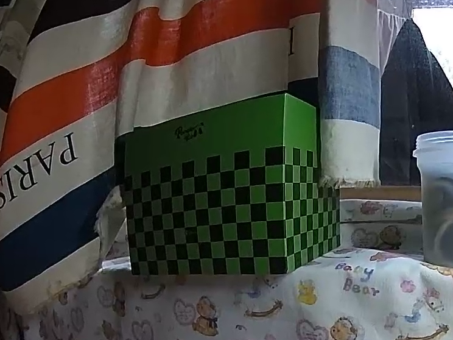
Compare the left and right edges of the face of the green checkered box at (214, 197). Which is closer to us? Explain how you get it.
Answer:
Normal (right, down, forward): x=-0.56, y=-0.02, z=-0.83
Result: The right edge
